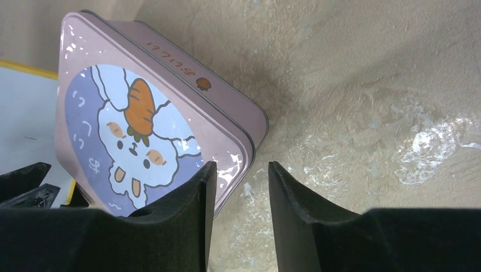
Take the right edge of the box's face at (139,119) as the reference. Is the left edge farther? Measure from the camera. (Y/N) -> Y
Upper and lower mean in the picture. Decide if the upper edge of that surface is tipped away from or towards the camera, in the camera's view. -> towards the camera
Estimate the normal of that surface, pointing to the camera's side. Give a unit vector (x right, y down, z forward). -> (-0.41, 0.37, -0.83)
